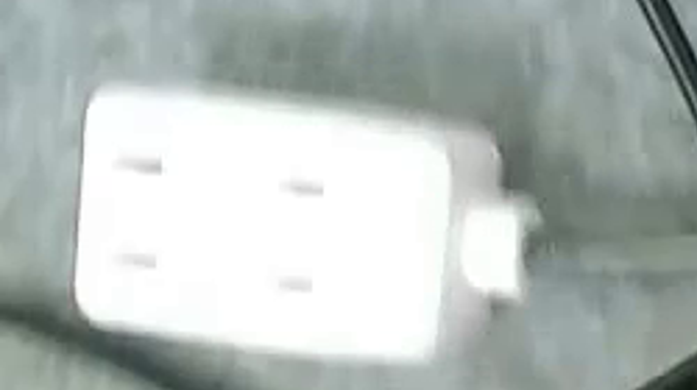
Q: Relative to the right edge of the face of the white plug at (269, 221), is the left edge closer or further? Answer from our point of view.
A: Further
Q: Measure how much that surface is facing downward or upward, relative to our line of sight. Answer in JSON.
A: {"direction": "down", "degrees": 1}
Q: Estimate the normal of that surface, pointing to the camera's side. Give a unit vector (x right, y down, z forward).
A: x=-0.49, y=0.00, z=-0.87
